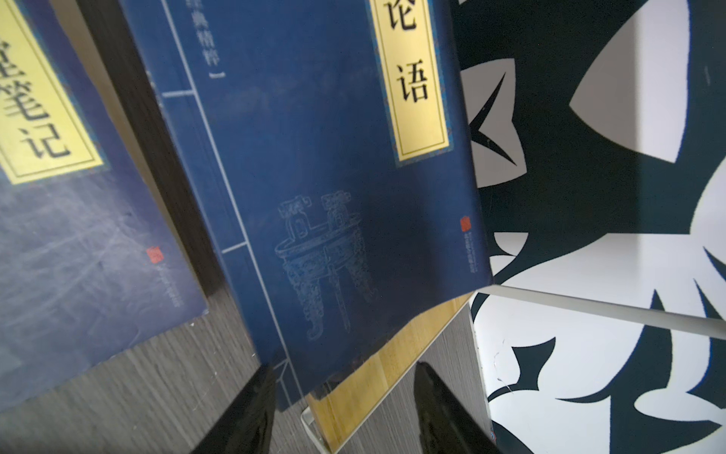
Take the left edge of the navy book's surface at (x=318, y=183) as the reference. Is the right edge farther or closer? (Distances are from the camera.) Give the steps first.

Normal (right, down, forward): x=0.51, y=0.10, z=-0.85
Result: Farther.

